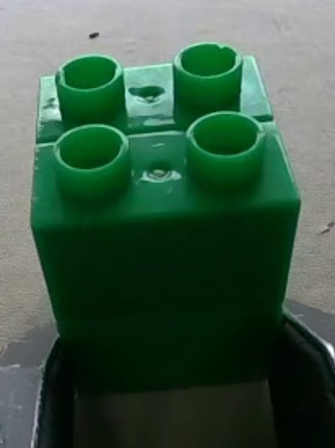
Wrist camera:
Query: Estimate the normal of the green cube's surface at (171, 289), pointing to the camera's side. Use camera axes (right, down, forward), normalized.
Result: [0.07, 0.58, -0.81]
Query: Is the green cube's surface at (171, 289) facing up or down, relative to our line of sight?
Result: down
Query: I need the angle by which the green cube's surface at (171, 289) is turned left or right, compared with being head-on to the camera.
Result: 6° right
